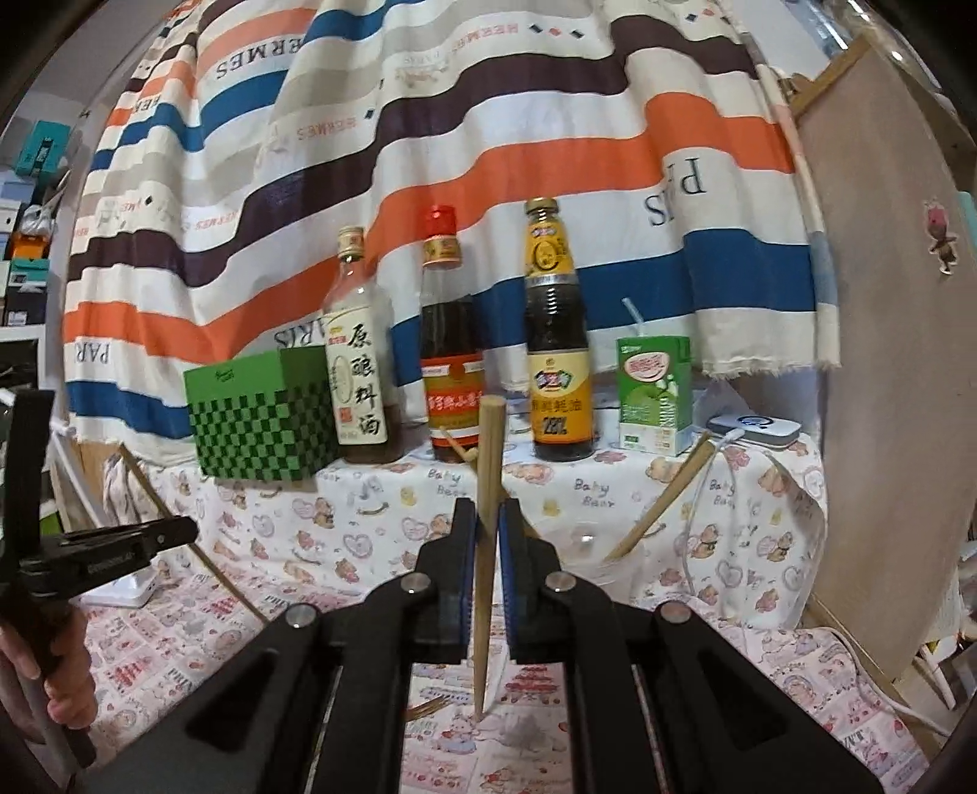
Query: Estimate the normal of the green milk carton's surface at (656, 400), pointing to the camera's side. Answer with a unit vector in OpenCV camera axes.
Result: (-0.78, 0.12, -0.62)
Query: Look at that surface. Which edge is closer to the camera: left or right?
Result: the right edge
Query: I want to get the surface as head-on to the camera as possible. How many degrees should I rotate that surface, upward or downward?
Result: turn it upward by 7°
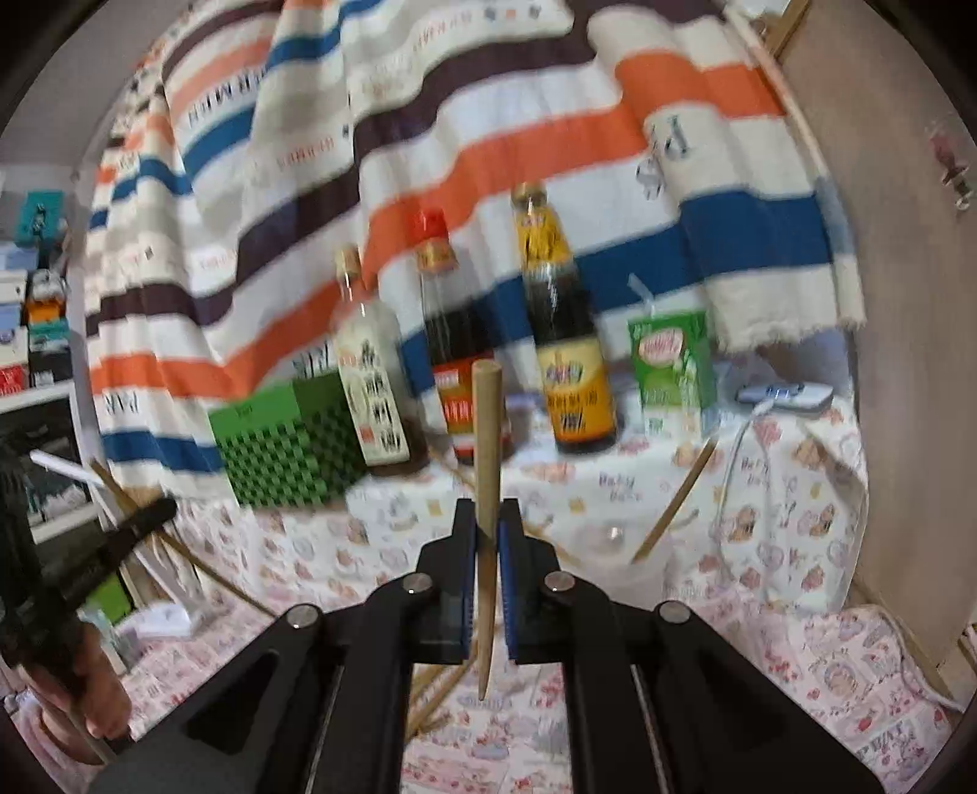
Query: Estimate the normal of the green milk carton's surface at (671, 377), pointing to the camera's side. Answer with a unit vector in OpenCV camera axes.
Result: (-0.81, 0.24, -0.53)
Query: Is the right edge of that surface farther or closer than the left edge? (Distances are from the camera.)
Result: closer
